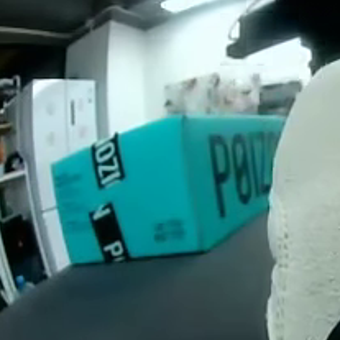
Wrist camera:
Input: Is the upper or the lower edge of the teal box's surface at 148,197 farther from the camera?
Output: The lower edge.
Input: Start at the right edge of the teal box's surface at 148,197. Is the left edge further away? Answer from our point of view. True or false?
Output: True.
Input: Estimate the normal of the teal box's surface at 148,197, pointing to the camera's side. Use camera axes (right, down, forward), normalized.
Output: (-0.57, 0.15, -0.81)
